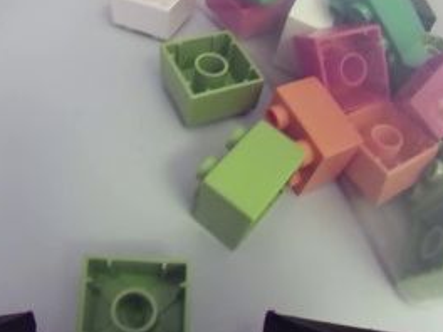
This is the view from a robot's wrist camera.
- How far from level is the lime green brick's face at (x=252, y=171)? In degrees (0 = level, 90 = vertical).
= 2°
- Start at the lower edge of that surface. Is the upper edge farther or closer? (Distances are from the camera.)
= farther
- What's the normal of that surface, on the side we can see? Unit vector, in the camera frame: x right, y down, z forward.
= (0.13, -0.47, -0.87)
